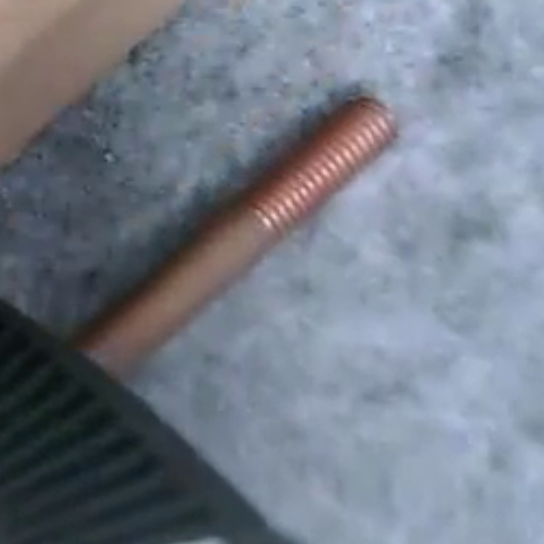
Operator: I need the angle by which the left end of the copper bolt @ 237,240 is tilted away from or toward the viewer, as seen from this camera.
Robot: 14° toward
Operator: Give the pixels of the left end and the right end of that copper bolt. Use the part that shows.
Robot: 98,368 and 384,106
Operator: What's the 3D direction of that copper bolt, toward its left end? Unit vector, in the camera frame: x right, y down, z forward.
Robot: x=-0.70, y=0.68, z=-0.23
